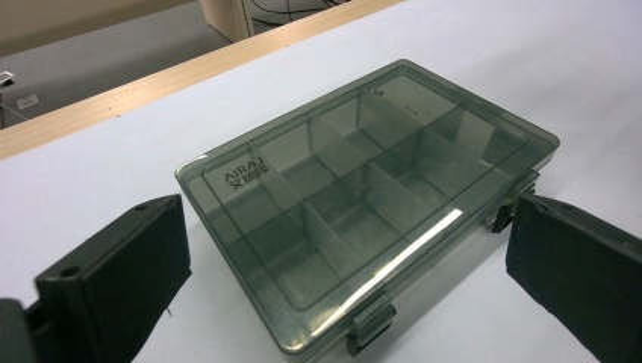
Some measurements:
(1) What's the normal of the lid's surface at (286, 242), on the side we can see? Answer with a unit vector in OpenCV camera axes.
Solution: x=-0.06, y=-0.67, z=-0.74
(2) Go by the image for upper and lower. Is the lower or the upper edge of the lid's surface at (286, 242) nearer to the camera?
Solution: Lower
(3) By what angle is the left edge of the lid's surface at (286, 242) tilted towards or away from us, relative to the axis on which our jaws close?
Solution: 4° away
